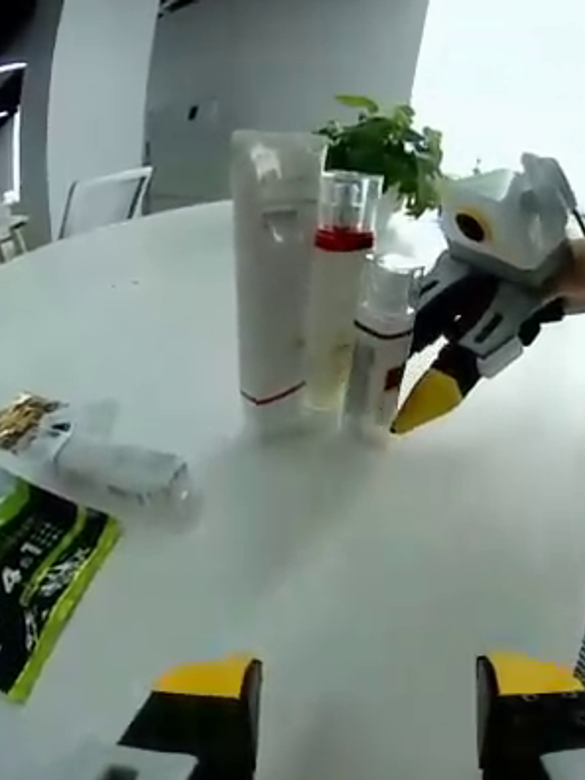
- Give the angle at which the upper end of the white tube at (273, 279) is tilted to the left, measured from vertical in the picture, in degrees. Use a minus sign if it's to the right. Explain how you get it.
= Ends: upper (286, 130); lower (269, 432)
Result: -3
